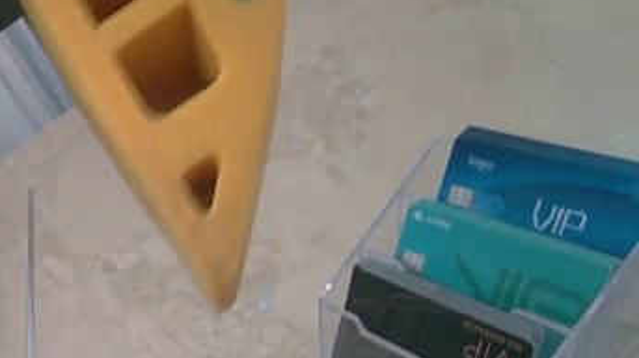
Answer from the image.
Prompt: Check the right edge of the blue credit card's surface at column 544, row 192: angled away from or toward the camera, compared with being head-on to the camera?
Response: toward

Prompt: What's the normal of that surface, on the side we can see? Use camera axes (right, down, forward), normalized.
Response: (-0.63, -0.03, -0.78)

